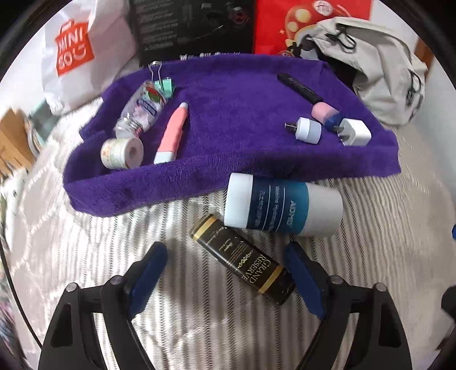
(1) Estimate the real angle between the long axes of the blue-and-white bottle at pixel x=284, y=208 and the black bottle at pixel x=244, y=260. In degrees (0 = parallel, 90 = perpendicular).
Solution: 31°
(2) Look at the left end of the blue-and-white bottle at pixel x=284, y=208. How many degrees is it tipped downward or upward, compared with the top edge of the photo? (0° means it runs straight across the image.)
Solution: 8° up
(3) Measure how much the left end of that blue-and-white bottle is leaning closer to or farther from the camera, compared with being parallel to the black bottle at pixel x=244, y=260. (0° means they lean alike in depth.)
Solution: 14° closer
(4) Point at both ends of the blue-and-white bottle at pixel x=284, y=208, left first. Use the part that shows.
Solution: x=225, y=199 and x=342, y=216
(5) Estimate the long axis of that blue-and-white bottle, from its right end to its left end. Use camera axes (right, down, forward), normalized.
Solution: [-0.99, -0.14, 0.10]
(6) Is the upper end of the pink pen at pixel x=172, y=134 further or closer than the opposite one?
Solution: further
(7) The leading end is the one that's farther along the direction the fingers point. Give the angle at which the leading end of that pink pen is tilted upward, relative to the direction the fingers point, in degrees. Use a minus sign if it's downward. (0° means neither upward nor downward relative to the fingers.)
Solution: 49
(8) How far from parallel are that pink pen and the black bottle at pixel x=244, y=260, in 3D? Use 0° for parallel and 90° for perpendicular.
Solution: 51°
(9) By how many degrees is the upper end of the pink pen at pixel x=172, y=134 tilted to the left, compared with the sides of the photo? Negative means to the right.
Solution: -18
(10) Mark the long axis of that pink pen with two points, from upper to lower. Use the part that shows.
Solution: x=184, y=102 and x=163, y=166
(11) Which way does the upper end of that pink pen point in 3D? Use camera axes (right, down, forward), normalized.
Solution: [0.03, -0.87, 0.50]
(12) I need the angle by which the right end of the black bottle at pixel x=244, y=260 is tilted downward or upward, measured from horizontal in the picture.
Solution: 39° down
